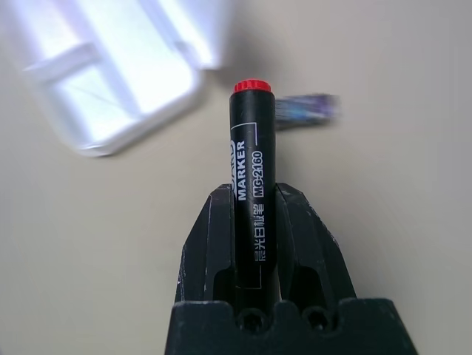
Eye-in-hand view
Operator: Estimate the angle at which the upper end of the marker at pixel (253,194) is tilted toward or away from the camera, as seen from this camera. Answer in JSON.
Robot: {"direction": "away", "degrees": 7}
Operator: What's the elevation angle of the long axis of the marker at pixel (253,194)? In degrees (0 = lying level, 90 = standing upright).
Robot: 1°
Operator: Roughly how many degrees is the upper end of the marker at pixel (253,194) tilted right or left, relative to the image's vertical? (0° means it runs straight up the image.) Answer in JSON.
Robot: {"direction": "left", "degrees": 1}
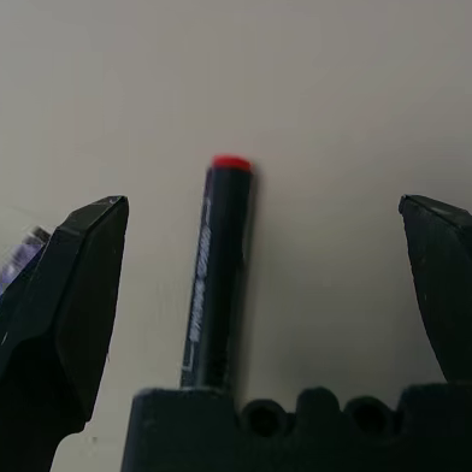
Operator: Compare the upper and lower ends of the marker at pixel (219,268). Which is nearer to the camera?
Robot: lower
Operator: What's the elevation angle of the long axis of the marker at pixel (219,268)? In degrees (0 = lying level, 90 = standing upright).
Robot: 2°
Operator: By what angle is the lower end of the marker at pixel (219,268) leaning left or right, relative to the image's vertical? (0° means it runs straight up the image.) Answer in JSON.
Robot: {"direction": "left", "degrees": 6}
